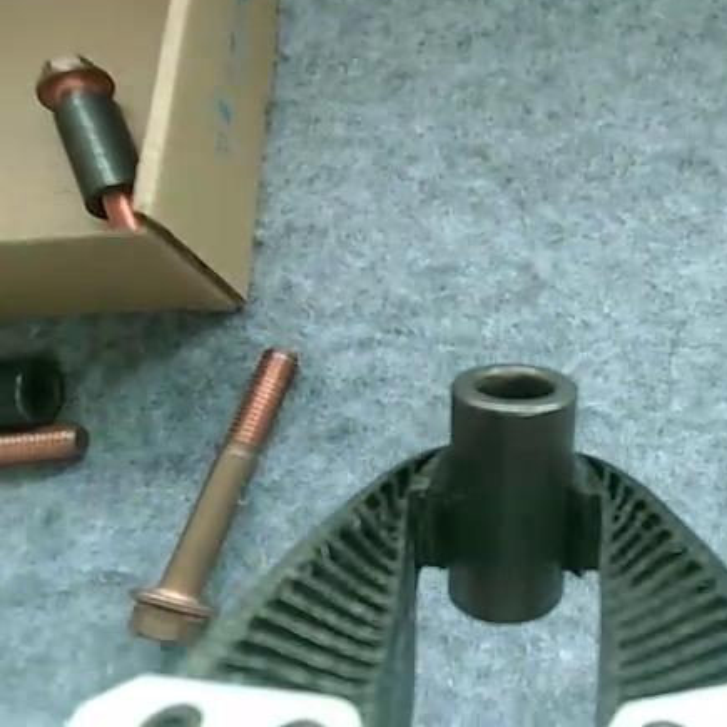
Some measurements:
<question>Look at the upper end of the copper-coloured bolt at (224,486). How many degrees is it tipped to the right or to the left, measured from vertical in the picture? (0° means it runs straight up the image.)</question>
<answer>to the right by 23 deg</answer>
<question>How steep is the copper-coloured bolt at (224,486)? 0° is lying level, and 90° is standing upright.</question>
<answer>6 deg</answer>
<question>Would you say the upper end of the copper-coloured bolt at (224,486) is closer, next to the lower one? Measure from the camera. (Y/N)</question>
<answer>N</answer>
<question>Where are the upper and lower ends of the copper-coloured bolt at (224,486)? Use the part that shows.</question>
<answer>(283,349) and (158,641)</answer>
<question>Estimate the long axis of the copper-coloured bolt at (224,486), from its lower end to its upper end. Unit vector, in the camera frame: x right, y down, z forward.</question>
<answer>x=0.32, y=-0.89, z=0.33</answer>
